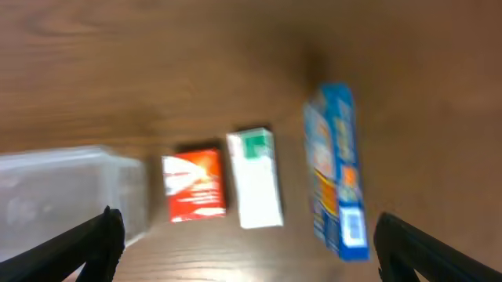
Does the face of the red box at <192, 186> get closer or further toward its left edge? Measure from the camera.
Further
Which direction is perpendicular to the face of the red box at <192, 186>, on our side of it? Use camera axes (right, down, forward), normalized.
[-0.11, -0.13, -0.99]
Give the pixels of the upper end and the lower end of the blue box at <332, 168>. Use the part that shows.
<325, 84> and <339, 260>
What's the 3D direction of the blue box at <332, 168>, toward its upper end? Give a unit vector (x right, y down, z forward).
[-0.05, -1.00, 0.08]
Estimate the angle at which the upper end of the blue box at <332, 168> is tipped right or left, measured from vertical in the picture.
Left by 5 degrees
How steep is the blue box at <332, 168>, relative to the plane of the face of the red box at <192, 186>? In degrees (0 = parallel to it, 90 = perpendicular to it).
3 degrees
